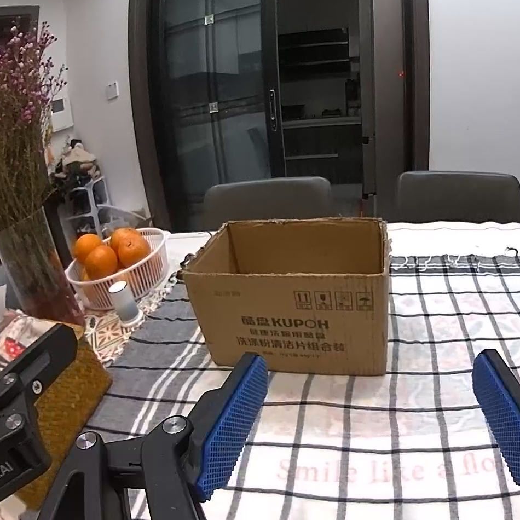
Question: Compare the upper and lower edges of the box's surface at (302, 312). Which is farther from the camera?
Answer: Lower.

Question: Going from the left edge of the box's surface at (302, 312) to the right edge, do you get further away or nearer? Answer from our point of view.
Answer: Nearer.

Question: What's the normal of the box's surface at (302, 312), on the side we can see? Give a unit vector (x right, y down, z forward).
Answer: x=-0.32, y=0.50, z=-0.80

